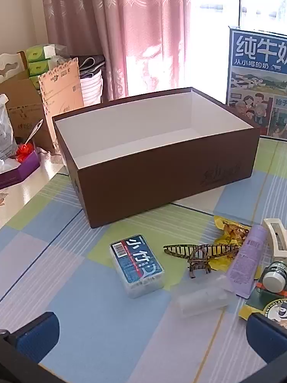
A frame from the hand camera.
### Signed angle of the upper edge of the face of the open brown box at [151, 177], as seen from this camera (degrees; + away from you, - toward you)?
-35

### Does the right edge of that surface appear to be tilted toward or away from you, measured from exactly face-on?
Away

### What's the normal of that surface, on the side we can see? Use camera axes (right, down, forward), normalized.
[0.40, 0.55, -0.73]

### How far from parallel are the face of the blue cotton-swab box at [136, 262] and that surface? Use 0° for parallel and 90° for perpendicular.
88 degrees

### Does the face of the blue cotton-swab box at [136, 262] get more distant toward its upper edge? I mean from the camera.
Yes

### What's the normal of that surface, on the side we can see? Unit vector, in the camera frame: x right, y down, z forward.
[-0.05, -0.80, -0.60]

